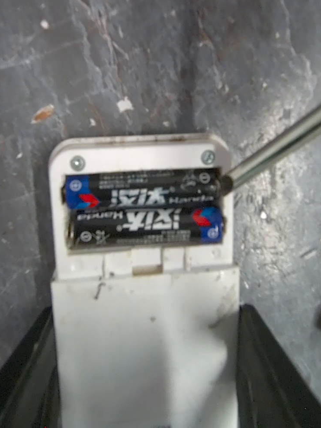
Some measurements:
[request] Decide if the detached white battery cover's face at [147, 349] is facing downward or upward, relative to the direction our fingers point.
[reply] Upward.
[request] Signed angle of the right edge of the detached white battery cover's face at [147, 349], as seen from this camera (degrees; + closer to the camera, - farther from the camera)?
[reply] -6
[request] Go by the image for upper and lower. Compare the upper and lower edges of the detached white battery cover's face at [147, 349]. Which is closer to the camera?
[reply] The upper edge.
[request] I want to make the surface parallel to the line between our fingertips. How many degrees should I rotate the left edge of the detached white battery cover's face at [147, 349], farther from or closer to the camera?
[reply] Turn it 5 deg farther from the camera.
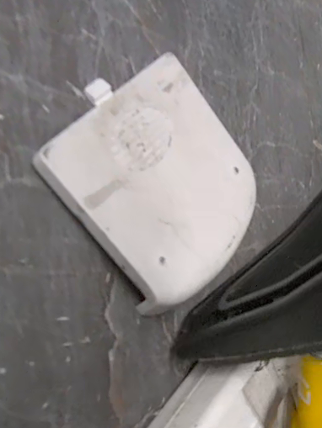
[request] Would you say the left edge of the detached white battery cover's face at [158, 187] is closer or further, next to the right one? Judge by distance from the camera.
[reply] Closer.
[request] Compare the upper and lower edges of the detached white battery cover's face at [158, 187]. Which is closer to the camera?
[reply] The lower edge.
